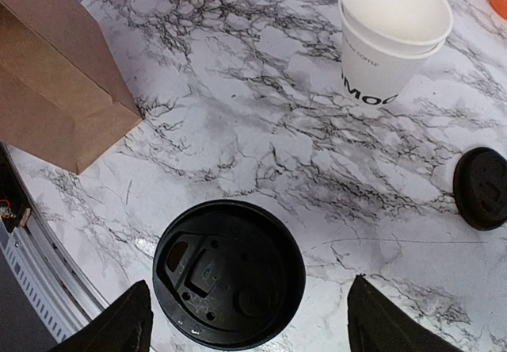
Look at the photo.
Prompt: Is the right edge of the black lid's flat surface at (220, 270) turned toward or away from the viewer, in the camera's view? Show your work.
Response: Normal (right, down, forward): (-0.16, -0.21, -0.96)
Result: Toward

